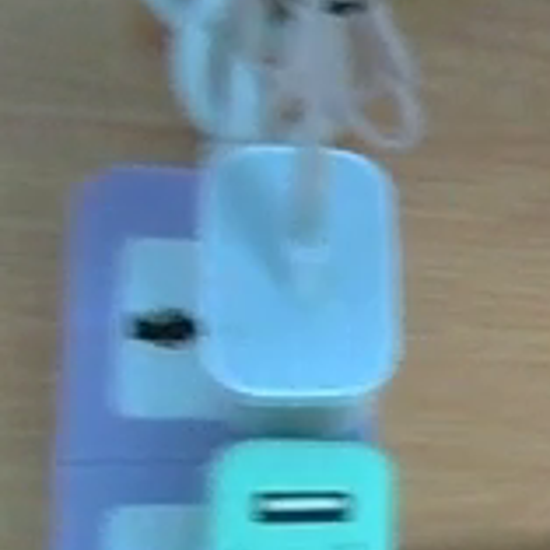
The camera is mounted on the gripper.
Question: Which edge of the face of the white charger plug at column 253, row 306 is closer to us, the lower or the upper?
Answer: Lower.

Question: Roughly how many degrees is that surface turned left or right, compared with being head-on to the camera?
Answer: 1° left.

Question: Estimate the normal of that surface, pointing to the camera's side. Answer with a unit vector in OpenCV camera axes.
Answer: [-0.01, -0.27, -0.96]

